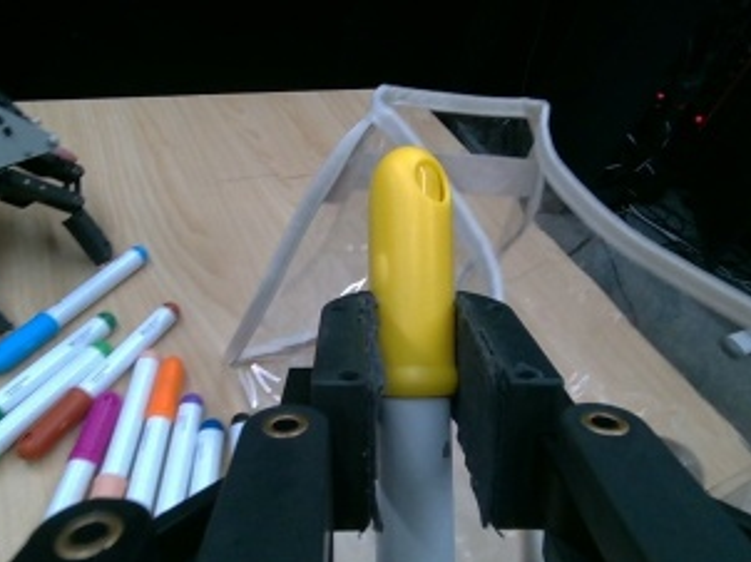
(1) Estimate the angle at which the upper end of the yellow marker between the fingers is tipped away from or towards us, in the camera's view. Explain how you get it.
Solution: Ends: upper <407, 147>; lower <420, 397>
Axis, lower to upper (right, down, forward): [-0.03, -0.97, 0.25]
Result: 16 deg away from us
